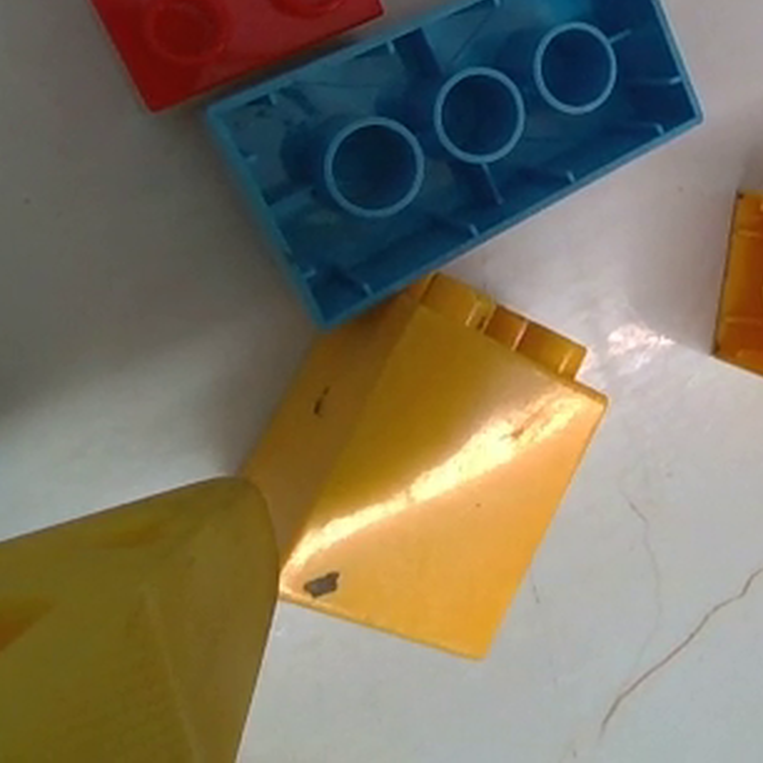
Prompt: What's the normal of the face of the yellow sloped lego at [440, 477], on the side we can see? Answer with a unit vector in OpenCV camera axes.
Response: (0.27, 0.26, -0.93)

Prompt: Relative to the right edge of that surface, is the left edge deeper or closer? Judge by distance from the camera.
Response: Closer

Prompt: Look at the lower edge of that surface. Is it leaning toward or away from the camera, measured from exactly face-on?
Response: Away

